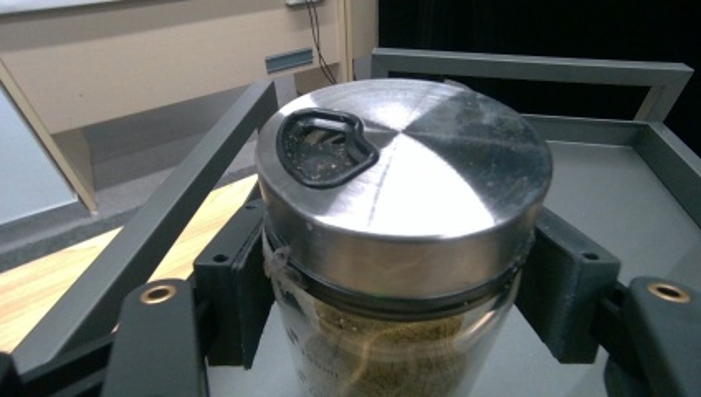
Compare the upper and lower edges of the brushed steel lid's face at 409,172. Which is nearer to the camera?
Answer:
the lower edge
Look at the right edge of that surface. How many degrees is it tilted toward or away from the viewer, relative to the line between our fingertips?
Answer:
0 degrees
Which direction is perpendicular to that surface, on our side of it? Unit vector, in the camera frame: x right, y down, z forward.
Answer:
[-0.01, -0.73, -0.69]
